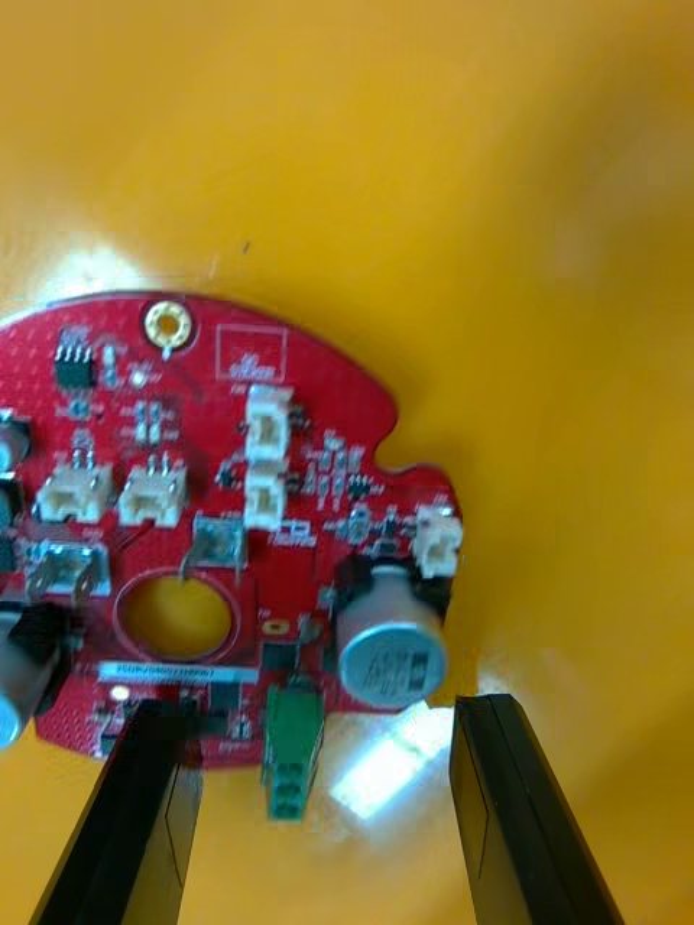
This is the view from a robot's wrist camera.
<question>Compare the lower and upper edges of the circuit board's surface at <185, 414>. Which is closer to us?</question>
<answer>Upper</answer>
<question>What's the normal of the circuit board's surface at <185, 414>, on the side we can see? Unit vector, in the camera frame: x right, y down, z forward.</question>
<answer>[0.05, 0.41, -0.91]</answer>
